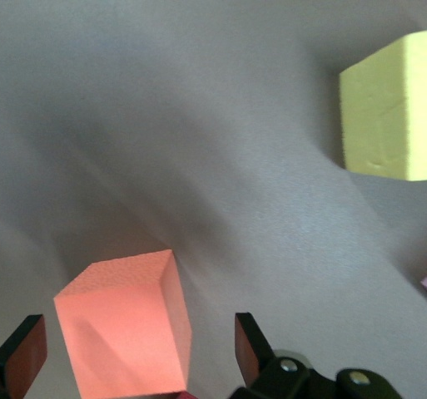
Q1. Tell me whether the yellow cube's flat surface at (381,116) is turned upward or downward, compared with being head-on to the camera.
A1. Down

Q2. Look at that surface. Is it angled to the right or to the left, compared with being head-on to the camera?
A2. Left

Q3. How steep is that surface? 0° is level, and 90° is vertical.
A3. 90°

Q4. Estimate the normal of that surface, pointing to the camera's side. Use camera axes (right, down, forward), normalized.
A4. x=-0.99, y=0.12, z=-0.02

